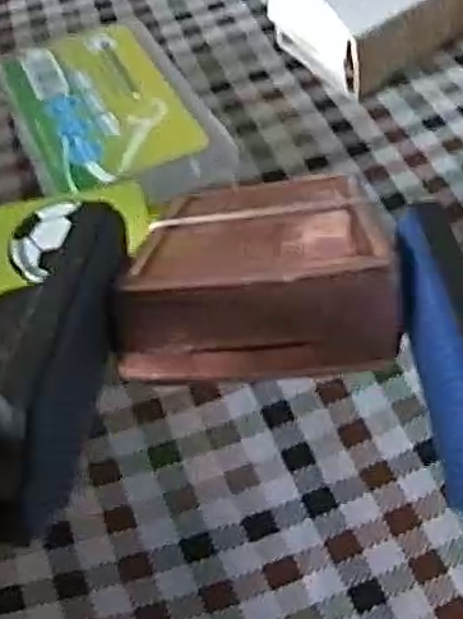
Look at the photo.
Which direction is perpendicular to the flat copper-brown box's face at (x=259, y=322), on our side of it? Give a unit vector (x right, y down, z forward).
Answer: x=-0.03, y=0.47, z=-0.88
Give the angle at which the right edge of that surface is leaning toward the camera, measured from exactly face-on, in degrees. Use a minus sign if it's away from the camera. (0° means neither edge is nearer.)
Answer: 0
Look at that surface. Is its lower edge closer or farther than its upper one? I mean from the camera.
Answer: Farther
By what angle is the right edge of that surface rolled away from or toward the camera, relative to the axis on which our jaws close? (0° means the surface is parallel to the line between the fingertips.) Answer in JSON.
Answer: {"direction": "none", "degrees": 0}
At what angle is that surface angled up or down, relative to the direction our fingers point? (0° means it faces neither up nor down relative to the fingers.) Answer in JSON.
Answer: {"direction": "up", "degrees": 8}
